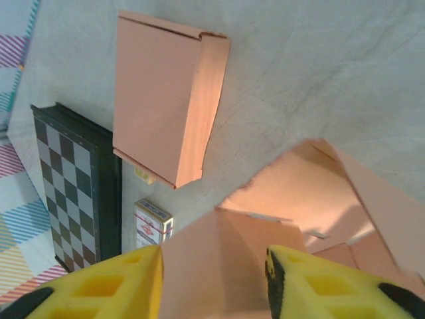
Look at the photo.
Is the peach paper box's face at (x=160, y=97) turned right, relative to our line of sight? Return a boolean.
False
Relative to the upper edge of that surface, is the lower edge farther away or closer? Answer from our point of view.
Farther away.
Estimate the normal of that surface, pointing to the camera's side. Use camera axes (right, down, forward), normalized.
x=-0.55, y=0.30, z=-0.78
